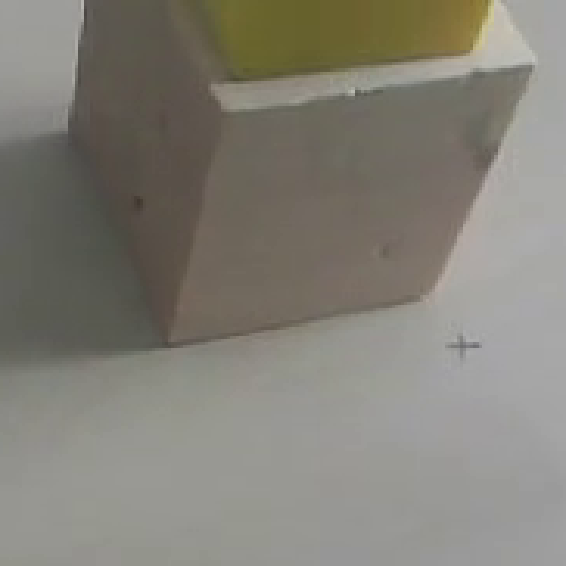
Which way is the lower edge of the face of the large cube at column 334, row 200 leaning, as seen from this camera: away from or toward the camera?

away

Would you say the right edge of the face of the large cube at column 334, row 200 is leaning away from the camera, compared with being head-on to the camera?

yes

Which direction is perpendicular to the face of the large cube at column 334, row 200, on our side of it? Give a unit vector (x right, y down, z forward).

x=0.37, y=0.73, z=-0.57

